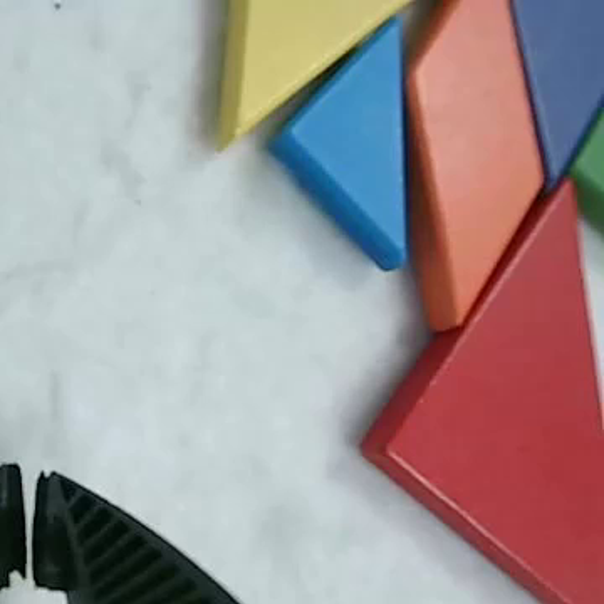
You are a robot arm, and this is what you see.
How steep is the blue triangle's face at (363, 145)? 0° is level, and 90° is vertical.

7°

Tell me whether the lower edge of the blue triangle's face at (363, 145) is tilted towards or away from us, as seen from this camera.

towards

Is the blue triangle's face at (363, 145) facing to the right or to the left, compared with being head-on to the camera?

right

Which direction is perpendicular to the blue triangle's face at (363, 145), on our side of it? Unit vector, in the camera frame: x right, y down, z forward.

(0.50, -0.20, -0.84)

